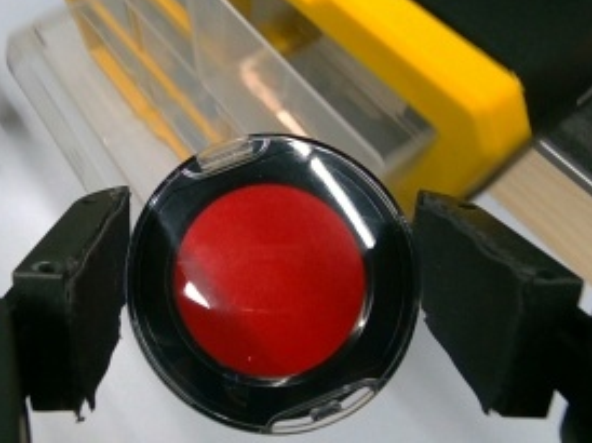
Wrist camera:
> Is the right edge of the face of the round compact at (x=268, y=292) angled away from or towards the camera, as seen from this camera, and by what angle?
Away from the camera by 6°.
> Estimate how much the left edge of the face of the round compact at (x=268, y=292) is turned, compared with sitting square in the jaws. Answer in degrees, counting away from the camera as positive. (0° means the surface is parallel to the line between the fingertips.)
0
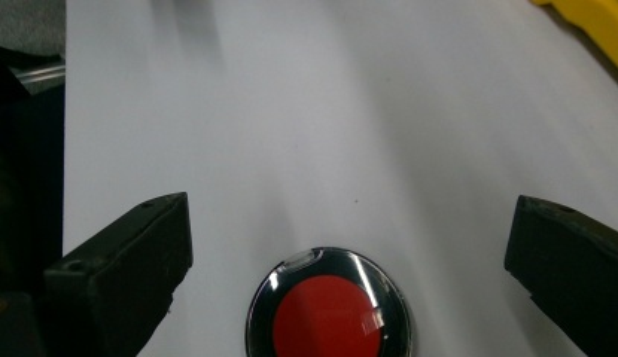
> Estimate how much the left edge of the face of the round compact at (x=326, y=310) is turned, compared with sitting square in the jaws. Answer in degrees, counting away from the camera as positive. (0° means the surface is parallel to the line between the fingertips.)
1
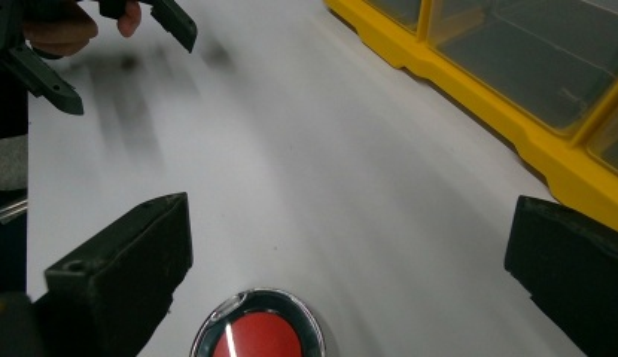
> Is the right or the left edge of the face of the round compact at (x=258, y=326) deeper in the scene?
The left edge.
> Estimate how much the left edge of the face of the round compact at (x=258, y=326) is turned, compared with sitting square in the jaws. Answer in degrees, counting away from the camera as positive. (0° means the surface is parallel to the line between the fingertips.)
6
